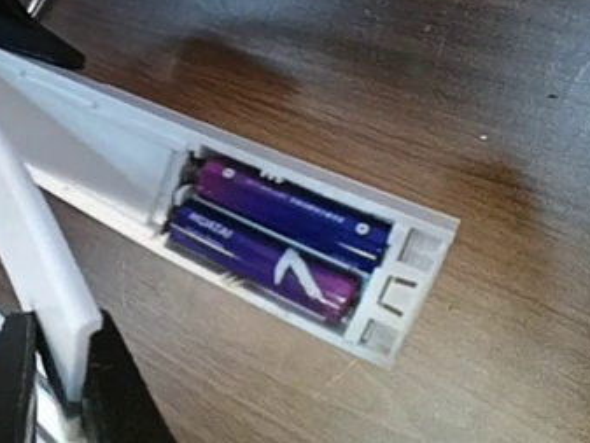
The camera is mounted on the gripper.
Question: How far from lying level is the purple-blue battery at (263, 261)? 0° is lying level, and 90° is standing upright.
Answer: 6 degrees

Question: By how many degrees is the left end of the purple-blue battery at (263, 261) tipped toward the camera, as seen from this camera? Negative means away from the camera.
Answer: -15

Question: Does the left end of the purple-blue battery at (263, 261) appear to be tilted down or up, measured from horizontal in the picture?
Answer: Up

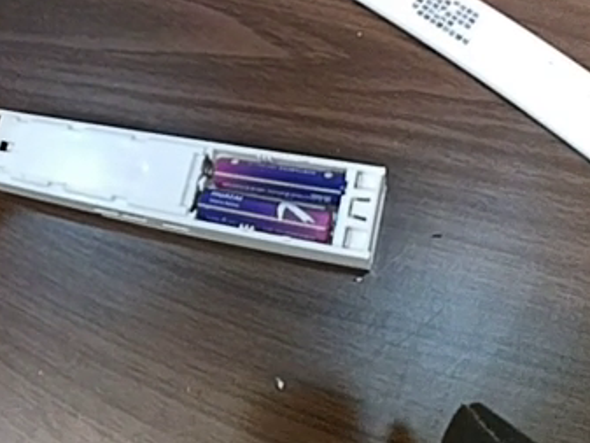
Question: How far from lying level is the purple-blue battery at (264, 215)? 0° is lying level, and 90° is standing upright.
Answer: 0 degrees

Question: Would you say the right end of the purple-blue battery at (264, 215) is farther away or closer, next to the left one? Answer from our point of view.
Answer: Closer

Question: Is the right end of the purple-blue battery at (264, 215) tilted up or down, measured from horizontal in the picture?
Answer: Down

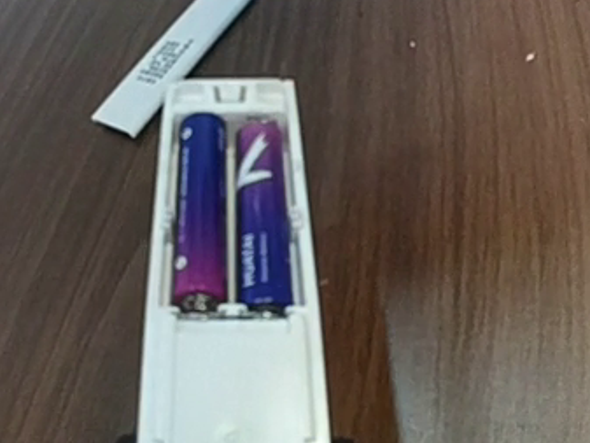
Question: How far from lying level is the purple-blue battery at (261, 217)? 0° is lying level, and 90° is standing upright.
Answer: 1 degree

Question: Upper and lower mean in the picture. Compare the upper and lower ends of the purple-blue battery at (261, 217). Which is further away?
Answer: Upper

